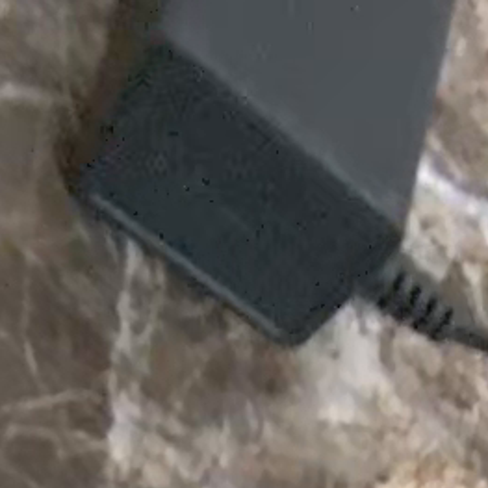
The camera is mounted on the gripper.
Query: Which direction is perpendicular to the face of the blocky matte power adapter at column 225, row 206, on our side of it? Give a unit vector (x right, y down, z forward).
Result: (-0.25, 0.66, -0.70)
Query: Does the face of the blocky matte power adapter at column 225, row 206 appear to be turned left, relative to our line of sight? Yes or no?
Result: yes
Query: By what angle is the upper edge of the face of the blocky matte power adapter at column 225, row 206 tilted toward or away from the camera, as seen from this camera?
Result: 42 deg toward
